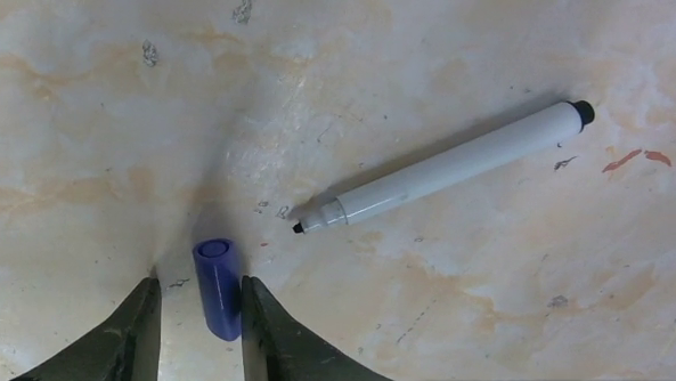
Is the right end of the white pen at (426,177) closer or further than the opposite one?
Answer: further
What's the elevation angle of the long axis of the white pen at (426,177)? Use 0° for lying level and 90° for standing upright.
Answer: 1°
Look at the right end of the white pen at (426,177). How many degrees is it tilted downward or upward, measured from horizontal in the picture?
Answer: 22° up
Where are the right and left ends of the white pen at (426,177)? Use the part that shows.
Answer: (593,109) and (293,230)
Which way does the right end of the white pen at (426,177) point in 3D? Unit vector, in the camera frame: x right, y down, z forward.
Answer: x=0.91, y=-0.38, z=0.17
